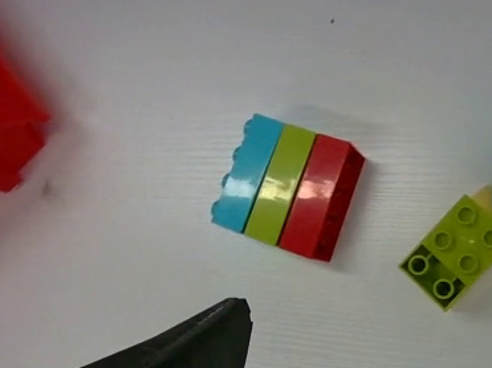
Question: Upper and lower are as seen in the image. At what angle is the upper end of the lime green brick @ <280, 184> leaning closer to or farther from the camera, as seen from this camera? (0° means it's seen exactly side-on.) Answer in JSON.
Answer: {"direction": "farther", "degrees": 4}

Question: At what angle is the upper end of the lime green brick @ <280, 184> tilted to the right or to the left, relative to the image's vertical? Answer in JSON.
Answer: {"direction": "right", "degrees": 19}

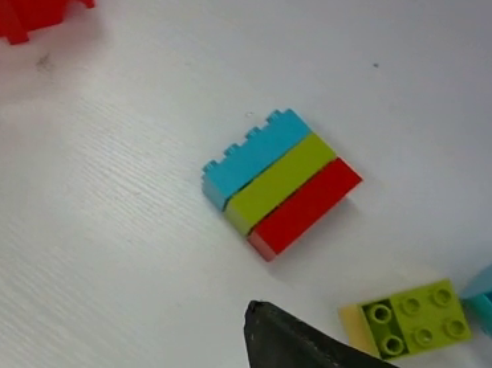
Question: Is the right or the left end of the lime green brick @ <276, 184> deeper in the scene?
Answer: Right.

